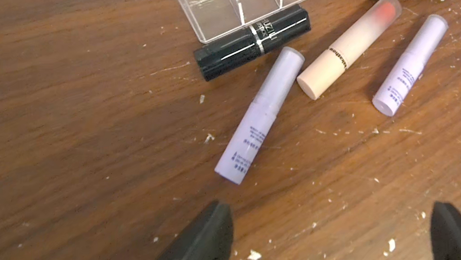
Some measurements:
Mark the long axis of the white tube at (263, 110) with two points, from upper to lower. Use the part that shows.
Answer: (296, 50) and (226, 178)
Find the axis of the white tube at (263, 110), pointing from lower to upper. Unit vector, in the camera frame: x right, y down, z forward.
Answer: (0.51, -0.85, 0.10)
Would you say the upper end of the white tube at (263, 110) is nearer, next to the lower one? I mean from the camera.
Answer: no
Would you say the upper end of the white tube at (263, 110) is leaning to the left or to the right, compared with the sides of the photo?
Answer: right
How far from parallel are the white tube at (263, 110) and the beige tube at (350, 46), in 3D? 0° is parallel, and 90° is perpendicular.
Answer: 19°
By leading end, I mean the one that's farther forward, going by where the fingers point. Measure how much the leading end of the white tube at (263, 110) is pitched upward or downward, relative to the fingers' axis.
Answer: 32° up
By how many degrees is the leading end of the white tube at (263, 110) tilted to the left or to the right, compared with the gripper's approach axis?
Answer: 29° right
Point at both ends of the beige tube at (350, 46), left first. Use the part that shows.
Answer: (303, 91) and (397, 0)
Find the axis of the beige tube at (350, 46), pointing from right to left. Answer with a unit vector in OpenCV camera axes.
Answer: (-0.76, 0.65, -0.01)
